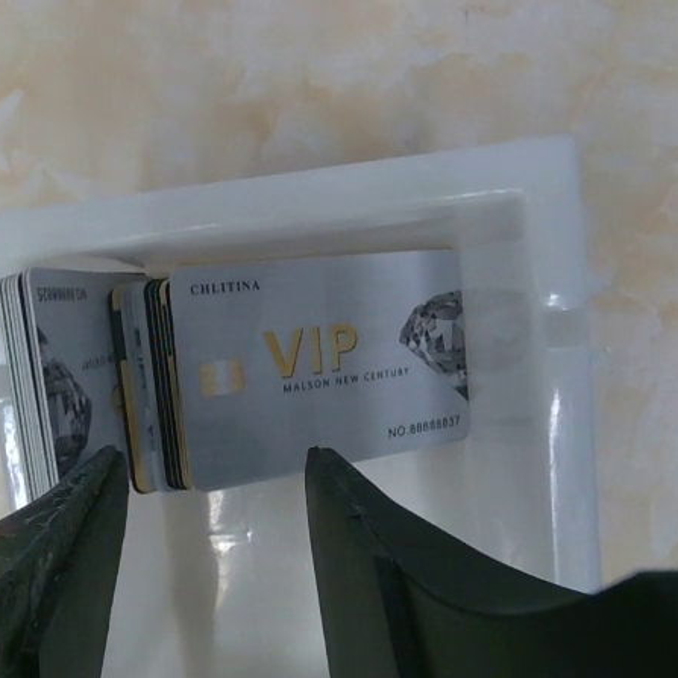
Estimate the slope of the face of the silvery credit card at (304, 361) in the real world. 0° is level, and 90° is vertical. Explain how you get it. Normal (right, down, forward): (0.52, 0.05, -0.85)
Up: (0.00, 0.07, -1.00)
Result: 31°
